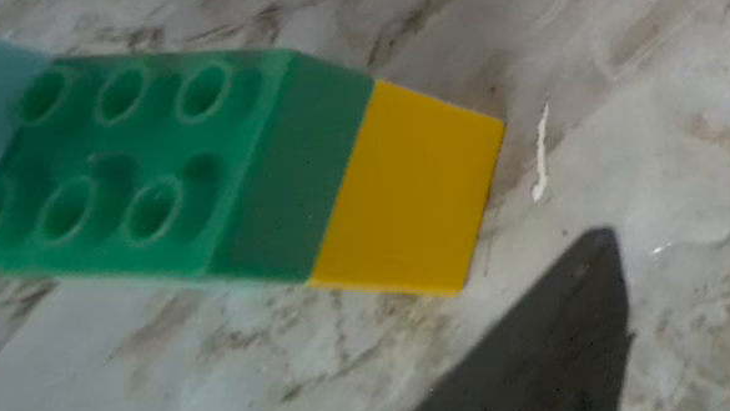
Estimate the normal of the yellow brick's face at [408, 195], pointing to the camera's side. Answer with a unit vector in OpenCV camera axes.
x=0.70, y=0.15, z=-0.69

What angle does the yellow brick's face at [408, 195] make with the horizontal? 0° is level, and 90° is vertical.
90°

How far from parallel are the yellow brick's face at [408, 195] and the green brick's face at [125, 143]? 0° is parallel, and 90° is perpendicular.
86°

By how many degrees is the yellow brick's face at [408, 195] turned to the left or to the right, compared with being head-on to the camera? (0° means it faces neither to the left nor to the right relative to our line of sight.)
47° right

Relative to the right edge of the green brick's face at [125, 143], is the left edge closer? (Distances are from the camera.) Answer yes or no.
No

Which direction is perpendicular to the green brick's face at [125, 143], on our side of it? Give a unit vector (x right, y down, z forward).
x=-0.64, y=-0.07, z=-0.77

